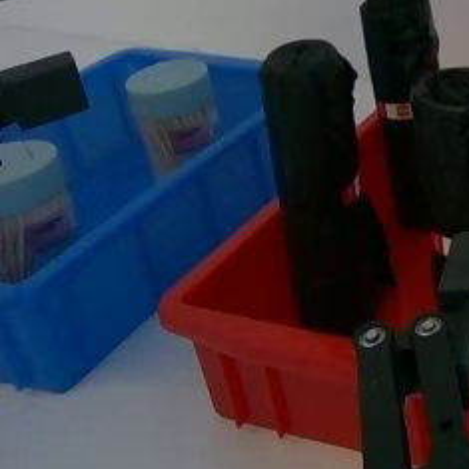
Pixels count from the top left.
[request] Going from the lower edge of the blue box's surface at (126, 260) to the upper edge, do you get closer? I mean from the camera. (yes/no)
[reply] Yes
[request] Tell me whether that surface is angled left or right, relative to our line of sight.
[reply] Right
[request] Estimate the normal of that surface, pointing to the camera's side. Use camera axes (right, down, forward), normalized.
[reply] x=0.78, y=0.27, z=-0.56
